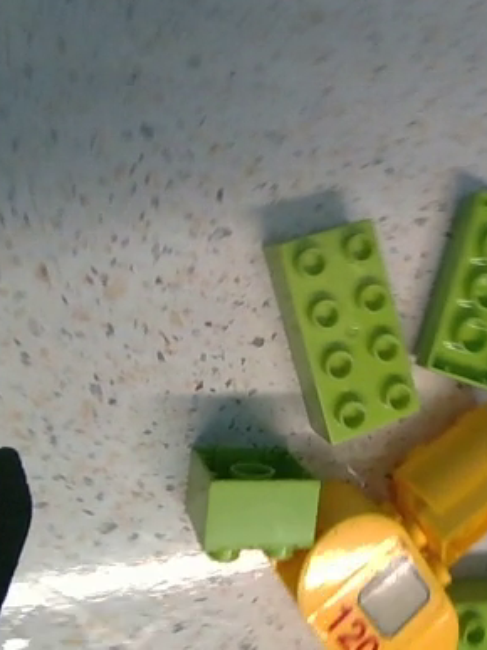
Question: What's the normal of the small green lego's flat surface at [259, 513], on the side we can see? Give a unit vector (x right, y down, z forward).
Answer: x=0.19, y=0.09, z=-0.98

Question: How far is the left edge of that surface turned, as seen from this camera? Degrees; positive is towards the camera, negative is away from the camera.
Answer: 14

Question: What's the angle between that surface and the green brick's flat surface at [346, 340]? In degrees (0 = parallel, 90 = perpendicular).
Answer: 2 deg

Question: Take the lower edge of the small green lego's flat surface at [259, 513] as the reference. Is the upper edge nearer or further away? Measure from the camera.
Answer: nearer

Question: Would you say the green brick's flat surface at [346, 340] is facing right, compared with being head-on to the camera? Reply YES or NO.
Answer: YES

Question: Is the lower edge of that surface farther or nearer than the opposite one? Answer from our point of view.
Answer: farther

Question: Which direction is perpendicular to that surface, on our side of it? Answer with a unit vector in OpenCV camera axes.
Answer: x=0.21, y=0.12, z=-0.97

